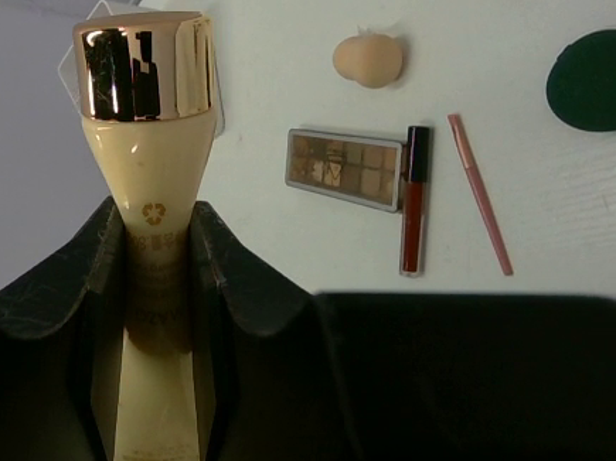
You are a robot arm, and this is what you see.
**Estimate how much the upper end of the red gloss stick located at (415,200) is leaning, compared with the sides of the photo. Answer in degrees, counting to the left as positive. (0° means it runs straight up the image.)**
-5

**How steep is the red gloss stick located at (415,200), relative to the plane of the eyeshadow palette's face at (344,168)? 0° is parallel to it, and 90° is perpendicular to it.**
1 degree

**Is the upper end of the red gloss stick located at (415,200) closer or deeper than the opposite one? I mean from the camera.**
Closer

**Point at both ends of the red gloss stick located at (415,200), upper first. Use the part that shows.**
(421,126) and (408,276)

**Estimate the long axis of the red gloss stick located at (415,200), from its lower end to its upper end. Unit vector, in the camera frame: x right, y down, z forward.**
(0.09, -0.97, -0.21)

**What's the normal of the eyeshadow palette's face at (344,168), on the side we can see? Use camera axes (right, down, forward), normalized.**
(-0.76, 0.09, -0.64)

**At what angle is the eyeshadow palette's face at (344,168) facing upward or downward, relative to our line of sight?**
Down by 3 degrees

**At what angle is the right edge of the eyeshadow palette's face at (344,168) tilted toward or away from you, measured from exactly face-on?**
Toward by 46 degrees

